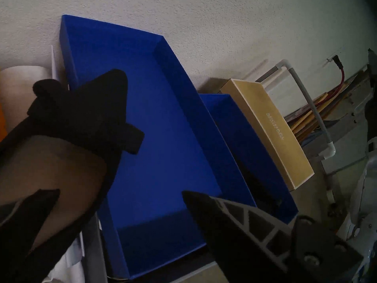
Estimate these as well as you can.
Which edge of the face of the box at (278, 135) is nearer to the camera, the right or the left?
Left

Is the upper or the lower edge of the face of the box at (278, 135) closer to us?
Lower

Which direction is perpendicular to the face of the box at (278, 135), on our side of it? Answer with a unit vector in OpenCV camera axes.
(0.58, -0.47, -0.66)

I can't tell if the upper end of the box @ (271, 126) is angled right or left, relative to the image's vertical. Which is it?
Left

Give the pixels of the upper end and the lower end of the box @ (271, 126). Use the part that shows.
(235, 75) and (304, 184)

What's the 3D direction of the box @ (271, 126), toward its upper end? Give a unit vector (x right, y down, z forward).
(-0.45, -0.86, 0.23)

